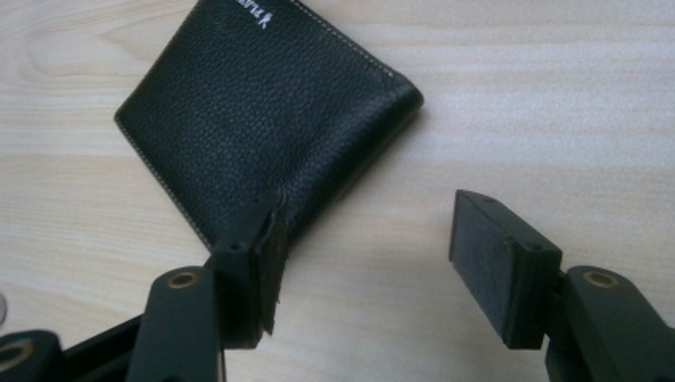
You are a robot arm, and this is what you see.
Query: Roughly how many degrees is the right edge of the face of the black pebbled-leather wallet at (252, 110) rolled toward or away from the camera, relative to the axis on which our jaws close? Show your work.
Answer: Normal (right, down, forward): [-0.35, -0.10, -0.93]
Line between the fingertips: [1.00, 0.01, 0.01]
Result: 21° toward
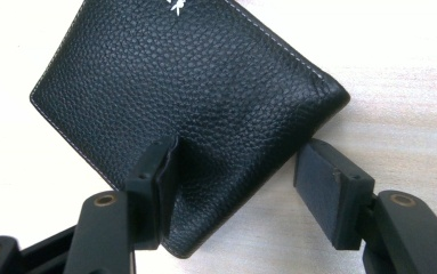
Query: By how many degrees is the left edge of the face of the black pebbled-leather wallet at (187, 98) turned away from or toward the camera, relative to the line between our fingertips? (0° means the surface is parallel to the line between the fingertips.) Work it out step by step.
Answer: Normal (right, down, forward): [-0.25, 0.11, -0.96]
Line between the fingertips: [1.00, 0.01, 0.02]
Result: 16° away
